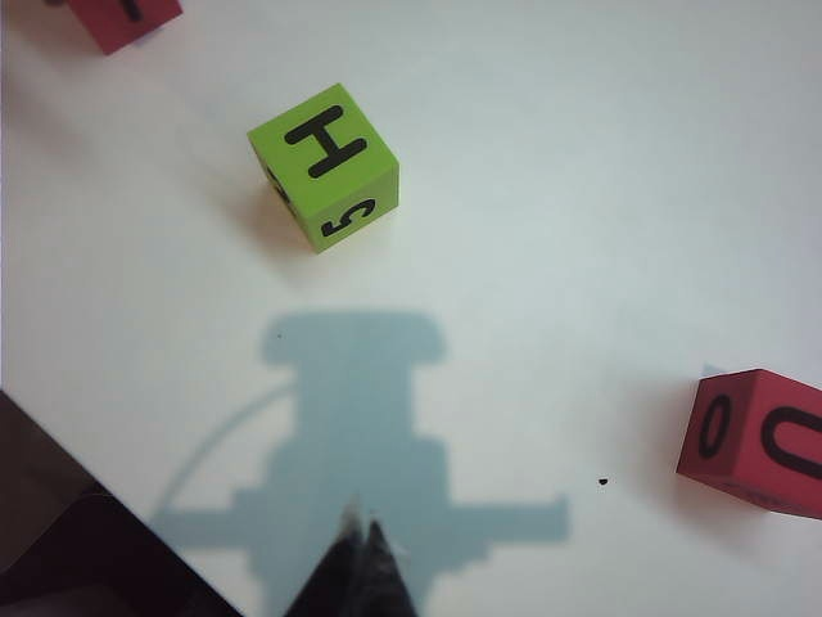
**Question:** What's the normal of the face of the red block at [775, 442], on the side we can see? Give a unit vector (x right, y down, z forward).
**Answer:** (0.02, -0.24, -0.97)

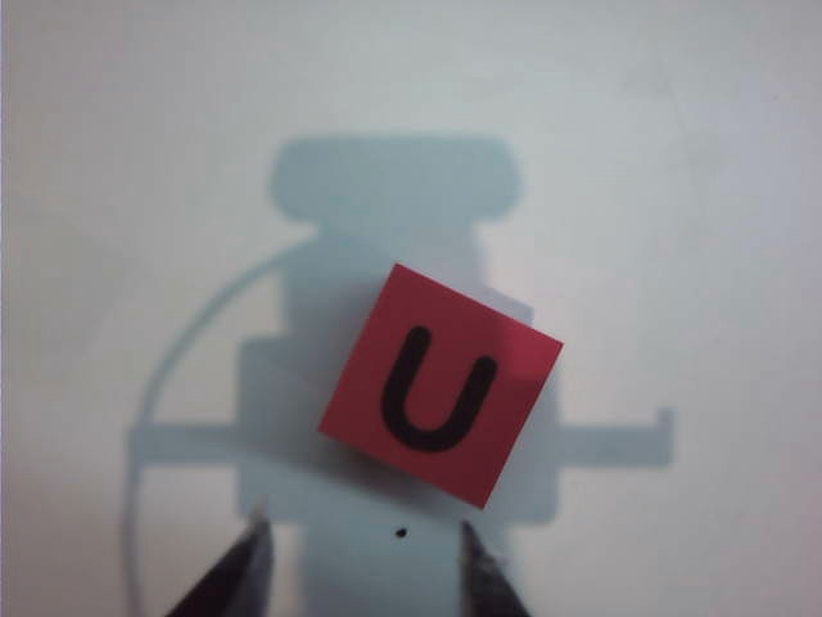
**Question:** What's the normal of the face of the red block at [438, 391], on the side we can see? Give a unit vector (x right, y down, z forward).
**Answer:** (-0.02, 0.01, -1.00)

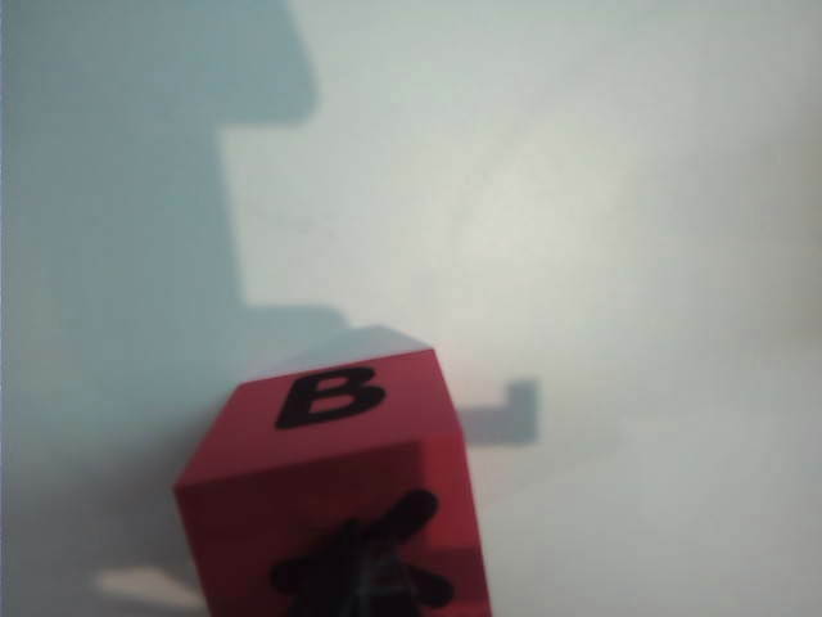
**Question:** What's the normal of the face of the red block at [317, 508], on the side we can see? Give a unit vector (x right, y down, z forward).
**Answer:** (0.04, 0.22, -0.97)

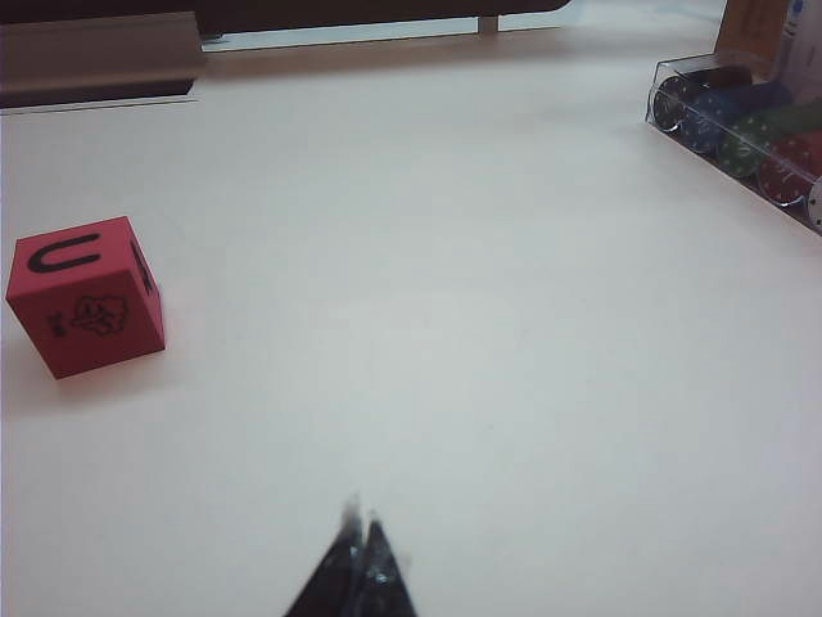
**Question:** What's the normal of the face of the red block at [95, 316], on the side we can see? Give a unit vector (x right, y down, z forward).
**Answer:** (0.37, 0.58, -0.73)

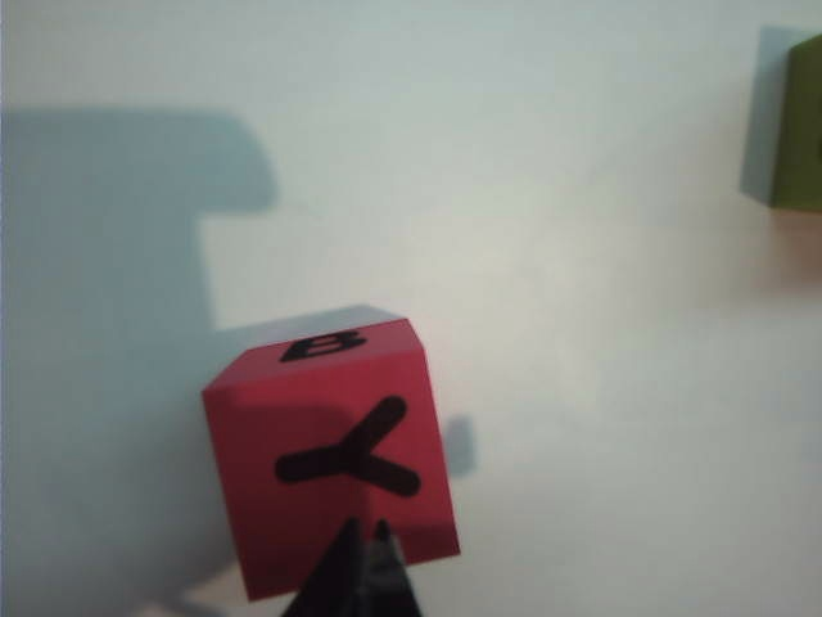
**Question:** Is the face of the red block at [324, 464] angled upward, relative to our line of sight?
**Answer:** No.

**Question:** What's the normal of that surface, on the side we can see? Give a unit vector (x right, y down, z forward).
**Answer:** (0.08, 0.09, -0.99)

